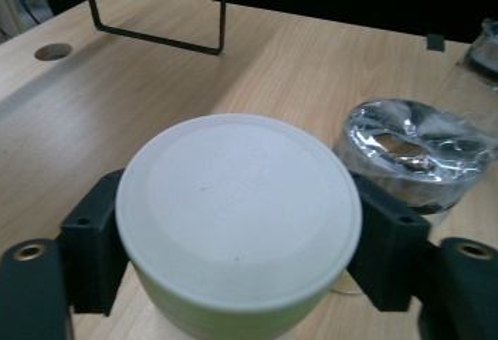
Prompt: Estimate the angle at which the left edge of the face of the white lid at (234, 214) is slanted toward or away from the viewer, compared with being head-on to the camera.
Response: toward by 6°

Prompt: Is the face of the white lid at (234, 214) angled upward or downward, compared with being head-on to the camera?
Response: up

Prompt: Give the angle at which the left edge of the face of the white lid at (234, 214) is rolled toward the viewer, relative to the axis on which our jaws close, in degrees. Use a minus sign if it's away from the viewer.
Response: -1

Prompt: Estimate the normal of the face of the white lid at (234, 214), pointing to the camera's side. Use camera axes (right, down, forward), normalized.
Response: [0.12, -0.64, -0.76]

